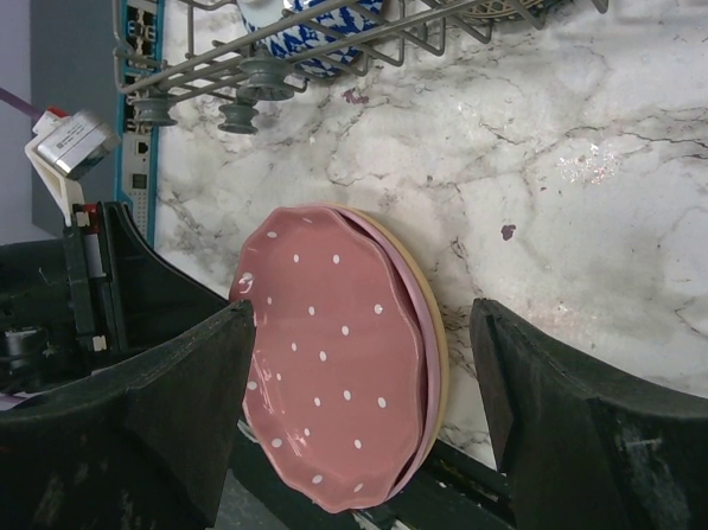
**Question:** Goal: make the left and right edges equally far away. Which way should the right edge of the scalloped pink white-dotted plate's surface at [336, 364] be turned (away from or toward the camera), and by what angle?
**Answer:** turn it away from the camera by 50°

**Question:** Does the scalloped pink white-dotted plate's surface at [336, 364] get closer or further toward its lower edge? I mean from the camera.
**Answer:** further

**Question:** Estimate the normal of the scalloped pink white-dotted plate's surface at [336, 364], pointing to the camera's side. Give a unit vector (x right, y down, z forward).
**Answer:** [-0.73, 0.08, -0.68]

